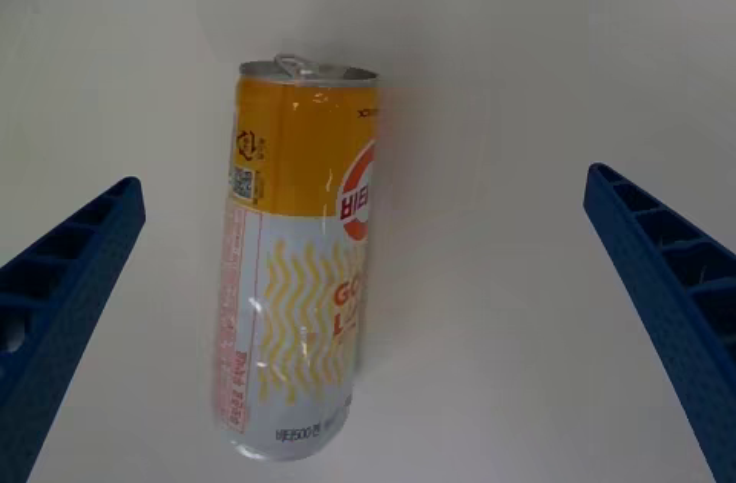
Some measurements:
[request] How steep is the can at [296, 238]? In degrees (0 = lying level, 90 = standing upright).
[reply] 0°
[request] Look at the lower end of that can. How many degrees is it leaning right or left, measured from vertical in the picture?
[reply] 5° left
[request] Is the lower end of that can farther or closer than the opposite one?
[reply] Farther
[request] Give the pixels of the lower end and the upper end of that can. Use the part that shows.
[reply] [277, 459] and [312, 57]
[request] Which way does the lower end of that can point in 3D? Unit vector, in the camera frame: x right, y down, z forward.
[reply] (-0.09, 0.92, 0.37)
